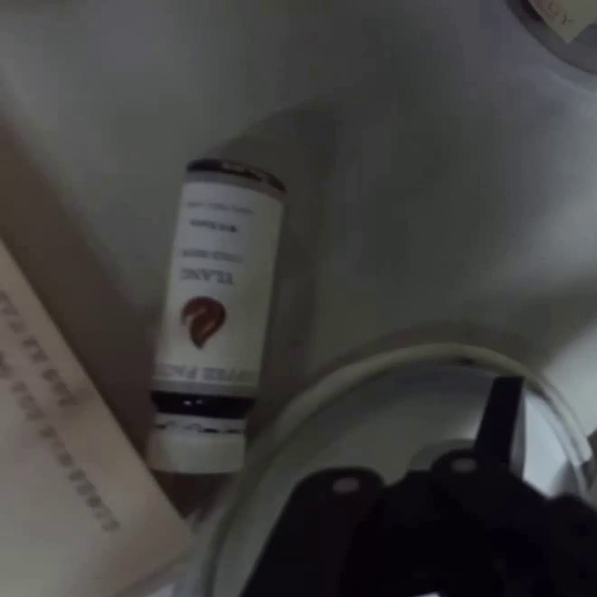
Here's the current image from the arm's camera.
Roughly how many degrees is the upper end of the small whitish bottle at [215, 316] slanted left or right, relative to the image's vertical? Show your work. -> Ends: upper [237, 163]; lower [192, 473]
Result: 8° right.
